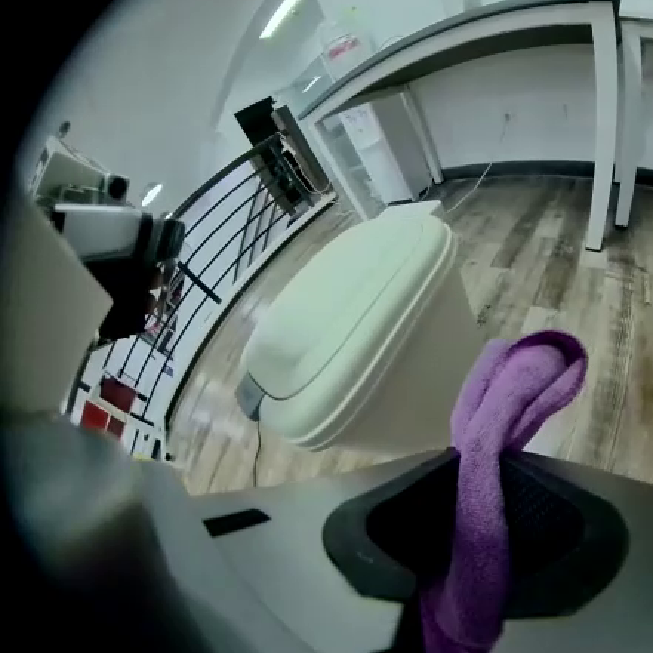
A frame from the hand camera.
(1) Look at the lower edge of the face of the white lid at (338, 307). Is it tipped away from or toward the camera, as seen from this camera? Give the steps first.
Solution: Normal (right, down, forward): [-0.65, -0.58, -0.50]
Result: toward
